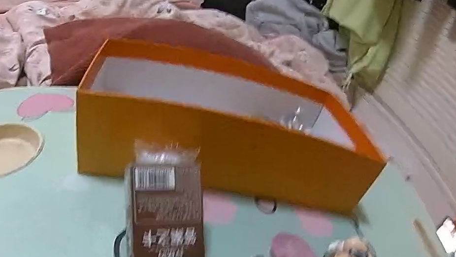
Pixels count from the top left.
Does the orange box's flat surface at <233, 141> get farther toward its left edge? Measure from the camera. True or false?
False
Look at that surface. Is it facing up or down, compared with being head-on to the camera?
Down
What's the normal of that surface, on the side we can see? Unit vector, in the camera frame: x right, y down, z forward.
(0.17, 0.54, -0.82)
